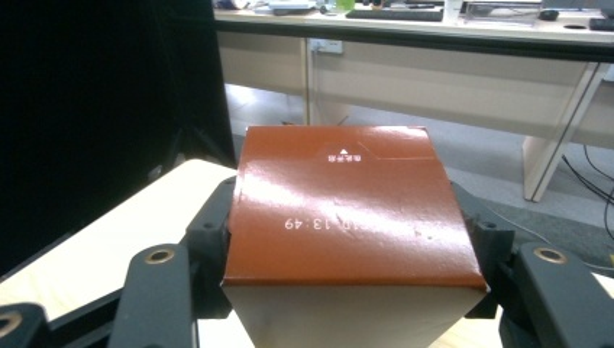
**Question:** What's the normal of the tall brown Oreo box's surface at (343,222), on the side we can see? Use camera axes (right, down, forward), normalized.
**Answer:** [-0.02, -0.67, -0.74]

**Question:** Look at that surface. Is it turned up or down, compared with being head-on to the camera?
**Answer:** Up

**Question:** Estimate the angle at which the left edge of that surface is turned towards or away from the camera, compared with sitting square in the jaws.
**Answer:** 1° away from the camera

